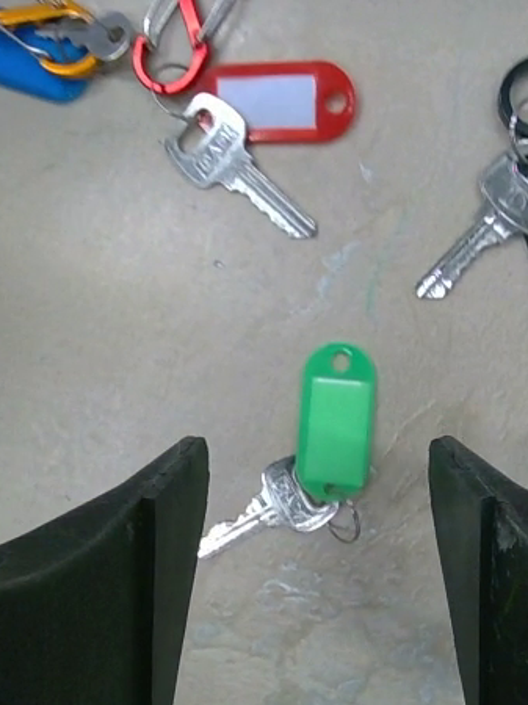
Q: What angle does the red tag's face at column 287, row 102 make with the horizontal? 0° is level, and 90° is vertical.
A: 3 degrees
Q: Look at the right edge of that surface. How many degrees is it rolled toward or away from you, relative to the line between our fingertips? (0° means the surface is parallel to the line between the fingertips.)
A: 7 degrees toward
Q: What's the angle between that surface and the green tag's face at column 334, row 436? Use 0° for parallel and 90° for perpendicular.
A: 8 degrees
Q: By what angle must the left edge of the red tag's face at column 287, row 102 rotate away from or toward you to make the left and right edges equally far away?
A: turn it 11 degrees toward me
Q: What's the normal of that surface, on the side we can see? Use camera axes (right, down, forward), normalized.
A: x=-0.22, y=0.12, z=-0.97
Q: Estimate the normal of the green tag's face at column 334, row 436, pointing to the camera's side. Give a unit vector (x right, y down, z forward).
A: x=-0.19, y=-0.01, z=-0.98
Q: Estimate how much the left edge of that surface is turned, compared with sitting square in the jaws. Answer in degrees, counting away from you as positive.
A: 5
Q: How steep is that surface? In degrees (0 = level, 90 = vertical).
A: 5 degrees
